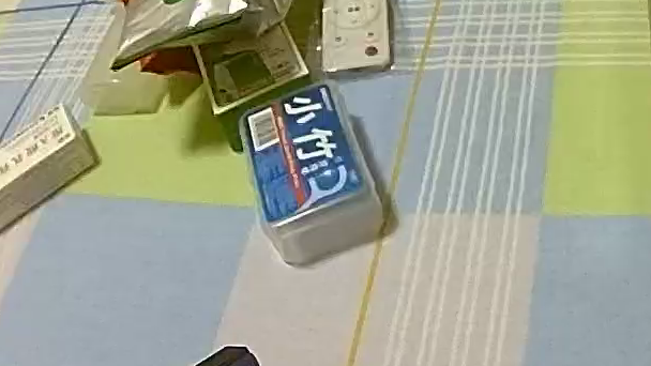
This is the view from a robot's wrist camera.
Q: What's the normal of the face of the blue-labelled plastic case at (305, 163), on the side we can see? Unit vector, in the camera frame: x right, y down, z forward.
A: (-0.30, -0.58, -0.76)
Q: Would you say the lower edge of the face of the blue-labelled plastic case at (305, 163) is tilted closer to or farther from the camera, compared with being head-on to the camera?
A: Closer
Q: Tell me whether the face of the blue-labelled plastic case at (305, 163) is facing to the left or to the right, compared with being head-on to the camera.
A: Left
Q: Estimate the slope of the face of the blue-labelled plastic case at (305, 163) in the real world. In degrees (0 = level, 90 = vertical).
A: 0°
